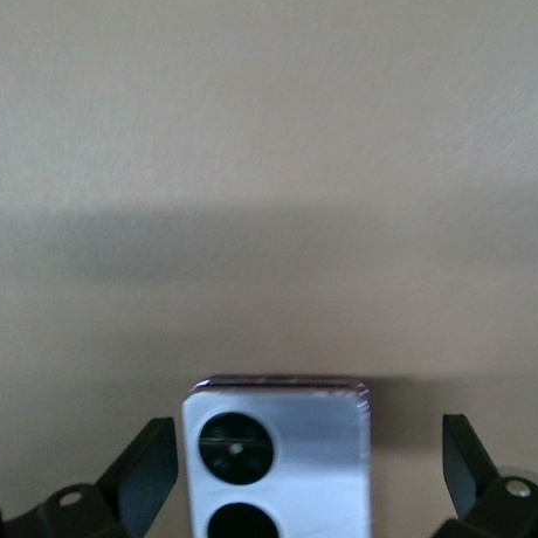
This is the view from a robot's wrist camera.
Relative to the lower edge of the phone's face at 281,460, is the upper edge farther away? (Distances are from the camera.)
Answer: no
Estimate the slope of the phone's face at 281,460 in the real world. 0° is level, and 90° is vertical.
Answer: 2°
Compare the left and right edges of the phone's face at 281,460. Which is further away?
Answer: left
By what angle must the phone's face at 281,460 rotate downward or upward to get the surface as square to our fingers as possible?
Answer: turn it up by 2°
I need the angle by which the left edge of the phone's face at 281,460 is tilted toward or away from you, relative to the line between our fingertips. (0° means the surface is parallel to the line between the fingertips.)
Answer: away by 4°
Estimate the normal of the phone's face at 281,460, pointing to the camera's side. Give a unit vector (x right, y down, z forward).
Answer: x=-0.20, y=0.17, z=-0.96
